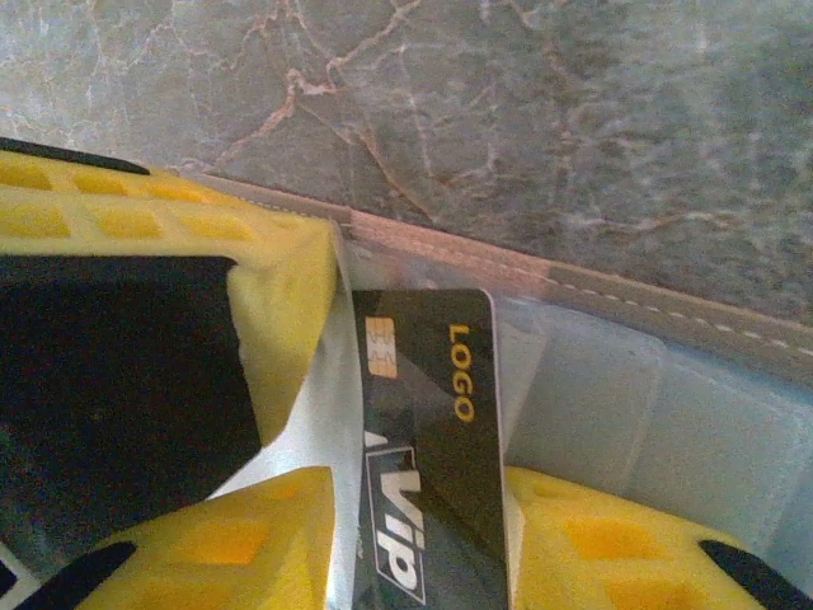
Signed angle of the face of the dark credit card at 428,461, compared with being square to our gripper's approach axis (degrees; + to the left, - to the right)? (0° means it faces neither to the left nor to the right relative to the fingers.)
43
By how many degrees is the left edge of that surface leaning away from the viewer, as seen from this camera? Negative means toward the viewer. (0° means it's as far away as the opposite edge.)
44
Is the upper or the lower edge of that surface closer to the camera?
Upper.
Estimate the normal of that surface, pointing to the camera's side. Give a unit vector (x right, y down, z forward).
[-0.68, 0.14, -0.72]
